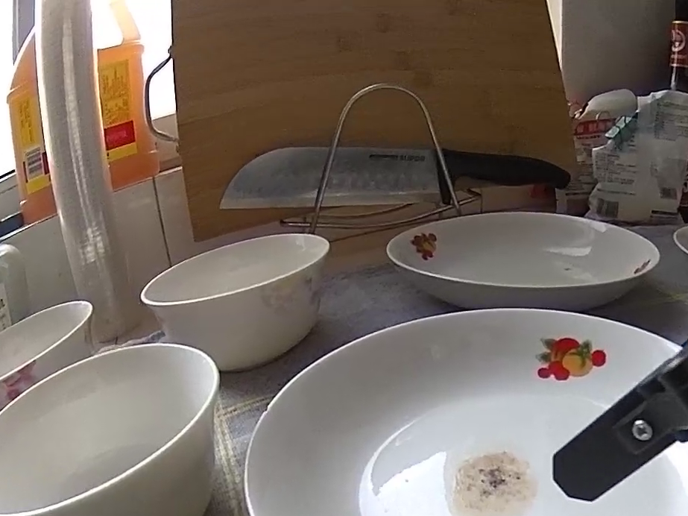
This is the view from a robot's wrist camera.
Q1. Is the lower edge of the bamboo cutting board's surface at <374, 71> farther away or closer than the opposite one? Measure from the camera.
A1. closer

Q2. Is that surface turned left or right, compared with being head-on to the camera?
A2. right

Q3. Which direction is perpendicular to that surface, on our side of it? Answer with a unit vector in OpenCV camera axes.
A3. x=0.25, y=-0.09, z=-0.97

